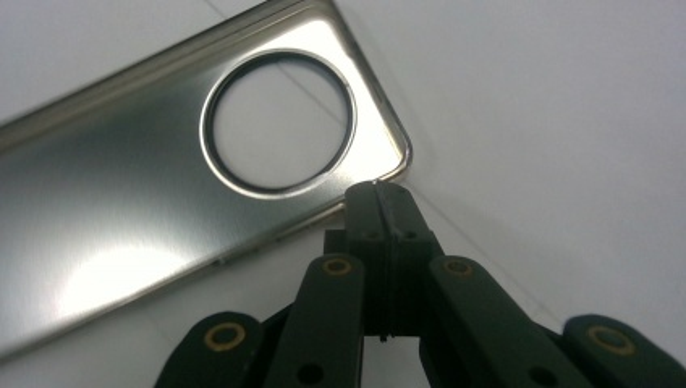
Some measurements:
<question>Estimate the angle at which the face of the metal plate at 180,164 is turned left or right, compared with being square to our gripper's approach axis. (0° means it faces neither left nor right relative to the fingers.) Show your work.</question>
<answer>Normal (right, down, forward): x=-0.07, y=-0.21, z=-0.97
Fingers: x=-0.01, y=-0.31, z=0.95
Result: left by 5°</answer>
